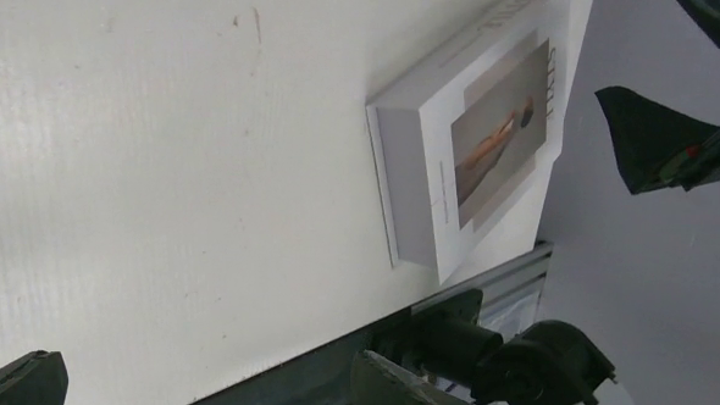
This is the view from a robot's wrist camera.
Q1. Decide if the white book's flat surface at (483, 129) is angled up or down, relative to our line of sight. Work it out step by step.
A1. Normal (right, down, forward): (0.79, 0.18, -0.59)
Result: Down.

